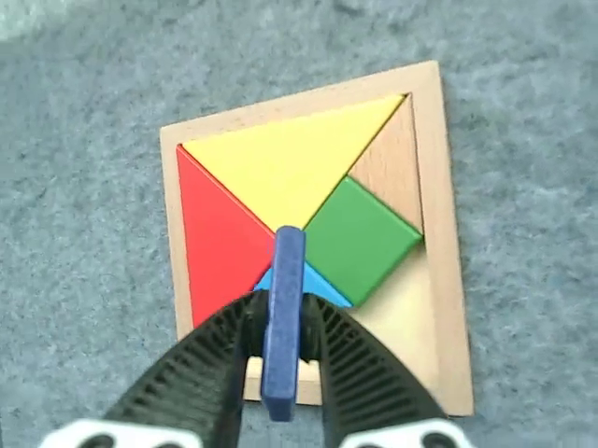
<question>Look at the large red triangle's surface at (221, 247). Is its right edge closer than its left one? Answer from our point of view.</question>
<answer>Yep</answer>
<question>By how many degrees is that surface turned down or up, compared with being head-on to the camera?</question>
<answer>Down by 6°</answer>
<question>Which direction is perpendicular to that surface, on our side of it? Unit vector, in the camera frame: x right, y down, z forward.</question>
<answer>(-0.44, 0.03, -0.90)</answer>
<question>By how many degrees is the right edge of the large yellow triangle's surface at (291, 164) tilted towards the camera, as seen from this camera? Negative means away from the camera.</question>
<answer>27</answer>
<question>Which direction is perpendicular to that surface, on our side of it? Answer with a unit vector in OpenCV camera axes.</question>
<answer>(-0.43, 0.00, -0.90)</answer>
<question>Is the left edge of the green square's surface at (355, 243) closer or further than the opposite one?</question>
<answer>Further</answer>
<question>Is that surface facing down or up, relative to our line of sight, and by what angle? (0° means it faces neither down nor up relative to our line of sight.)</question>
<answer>Down by 4°</answer>
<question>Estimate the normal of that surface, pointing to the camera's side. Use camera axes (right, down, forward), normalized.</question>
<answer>(-0.44, 0.02, -0.90)</answer>
